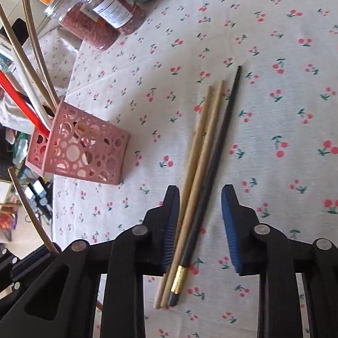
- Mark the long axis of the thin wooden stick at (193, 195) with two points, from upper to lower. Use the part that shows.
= (223, 80) and (163, 307)
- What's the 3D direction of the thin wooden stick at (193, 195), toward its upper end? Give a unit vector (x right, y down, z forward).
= [0.27, -0.96, 0.00]
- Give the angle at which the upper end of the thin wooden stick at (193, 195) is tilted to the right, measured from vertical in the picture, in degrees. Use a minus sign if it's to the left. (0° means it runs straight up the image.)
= 15
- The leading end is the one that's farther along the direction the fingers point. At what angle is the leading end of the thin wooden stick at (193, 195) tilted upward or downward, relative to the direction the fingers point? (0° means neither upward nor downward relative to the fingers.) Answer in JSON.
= {"direction": "up", "degrees": 64}
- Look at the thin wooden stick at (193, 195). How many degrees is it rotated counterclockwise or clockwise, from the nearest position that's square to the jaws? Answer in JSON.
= {"direction": "CW", "degrees": 16}
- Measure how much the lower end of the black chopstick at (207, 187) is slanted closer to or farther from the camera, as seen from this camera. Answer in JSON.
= {"direction": "farther", "degrees": 4}
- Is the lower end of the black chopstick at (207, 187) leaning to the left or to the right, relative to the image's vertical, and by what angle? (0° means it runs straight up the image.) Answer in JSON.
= {"direction": "left", "degrees": 16}
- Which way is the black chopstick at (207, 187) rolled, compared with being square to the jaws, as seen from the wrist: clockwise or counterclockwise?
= CW
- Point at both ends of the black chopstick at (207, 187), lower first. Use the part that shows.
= (170, 305) and (240, 65)
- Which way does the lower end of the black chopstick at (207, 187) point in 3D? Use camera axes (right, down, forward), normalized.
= [-0.29, 0.96, 0.02]
